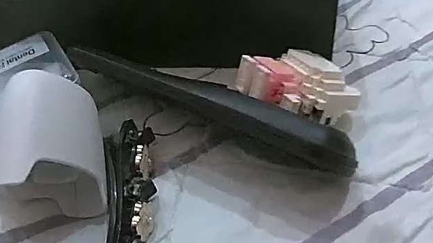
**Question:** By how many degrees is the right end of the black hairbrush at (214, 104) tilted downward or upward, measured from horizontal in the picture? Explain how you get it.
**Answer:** Ends: right (358, 161); left (67, 52)
Result: 21° down.

